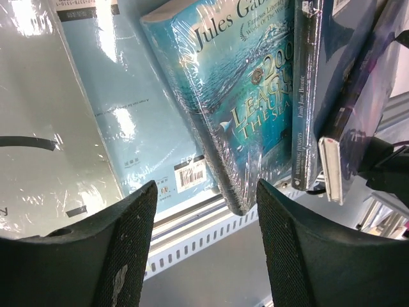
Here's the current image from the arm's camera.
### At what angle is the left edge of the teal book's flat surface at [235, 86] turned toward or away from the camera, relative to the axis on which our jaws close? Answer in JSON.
{"direction": "toward", "degrees": 41}

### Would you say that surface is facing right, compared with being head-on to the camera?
yes

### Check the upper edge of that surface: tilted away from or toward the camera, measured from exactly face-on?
toward

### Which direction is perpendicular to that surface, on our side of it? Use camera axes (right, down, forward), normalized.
[0.65, 0.41, -0.64]

